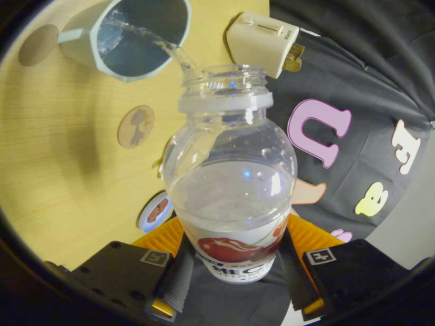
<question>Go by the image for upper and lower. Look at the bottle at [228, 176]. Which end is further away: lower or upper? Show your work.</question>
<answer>Ends: lower [241, 283]; upper [221, 65]
Axis, upper to lower (right, down, forward): (0.08, 0.98, 0.17)
Result: the lower end</answer>
